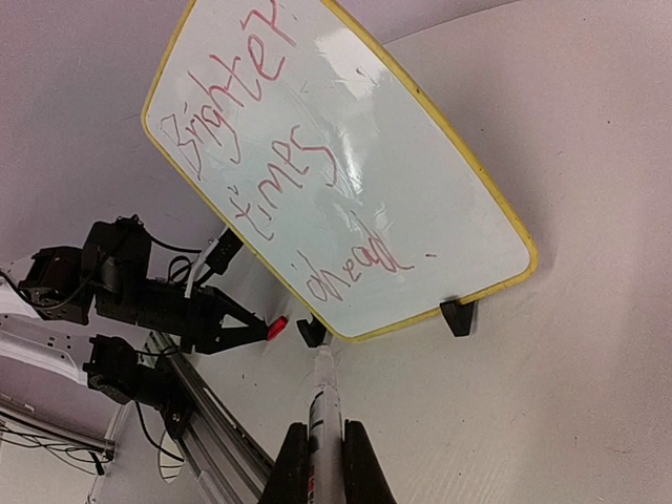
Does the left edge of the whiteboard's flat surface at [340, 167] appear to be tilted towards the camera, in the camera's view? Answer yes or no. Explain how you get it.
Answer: Normal (right, down, forward): [-0.43, 0.57, -0.70]
Result: no
